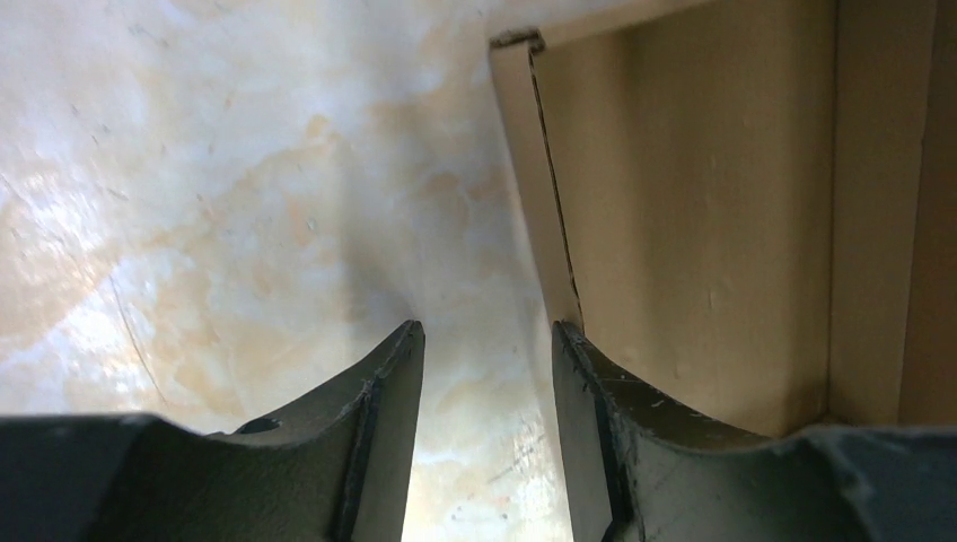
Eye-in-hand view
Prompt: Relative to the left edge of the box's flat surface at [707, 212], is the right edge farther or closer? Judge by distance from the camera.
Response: farther

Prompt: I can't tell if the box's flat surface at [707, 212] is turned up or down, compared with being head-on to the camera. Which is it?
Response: down

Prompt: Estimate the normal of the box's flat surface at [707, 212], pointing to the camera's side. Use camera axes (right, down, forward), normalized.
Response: [0.27, 0.26, -0.93]

